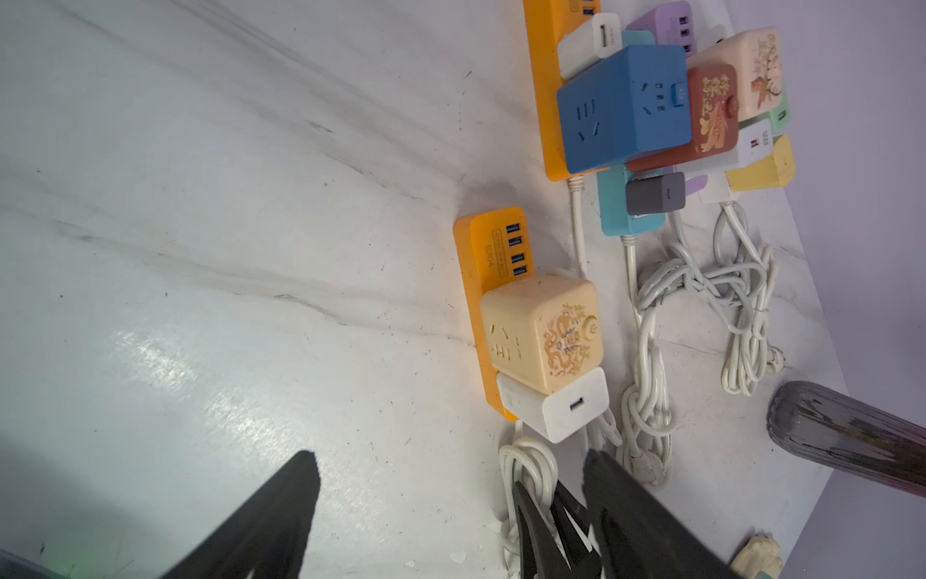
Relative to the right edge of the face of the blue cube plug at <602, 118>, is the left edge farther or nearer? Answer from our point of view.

Farther.

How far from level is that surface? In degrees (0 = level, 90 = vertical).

85 degrees.

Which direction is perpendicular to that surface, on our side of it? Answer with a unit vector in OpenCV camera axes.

[-0.86, 0.28, -0.43]

